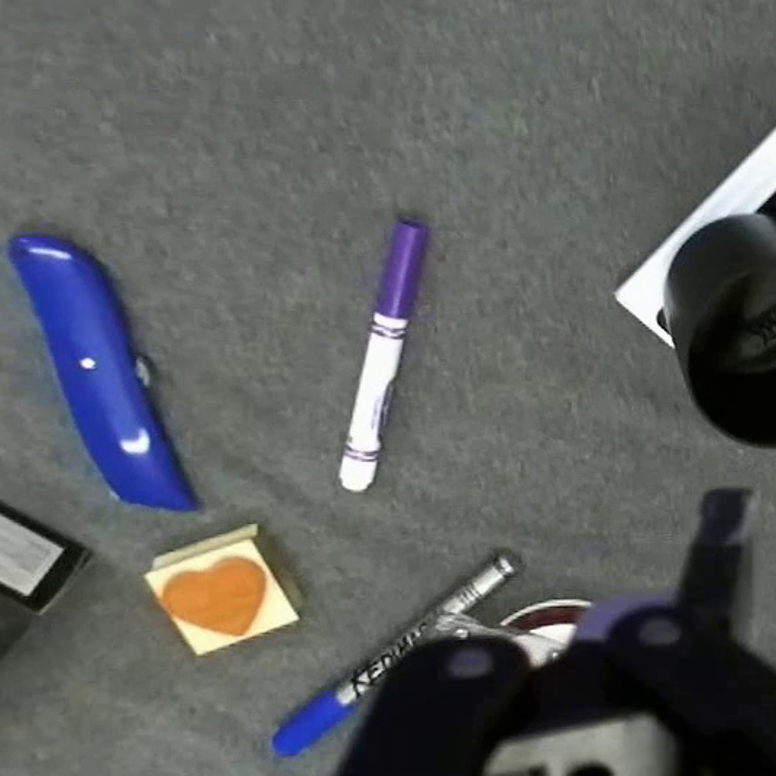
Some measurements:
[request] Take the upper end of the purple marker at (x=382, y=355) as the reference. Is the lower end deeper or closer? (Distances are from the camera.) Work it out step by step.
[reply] Ends: lower (x=352, y=491); upper (x=412, y=219)
Axis, upper to lower (right, down, forward): x=-0.19, y=0.89, z=0.41
Result: Deeper.
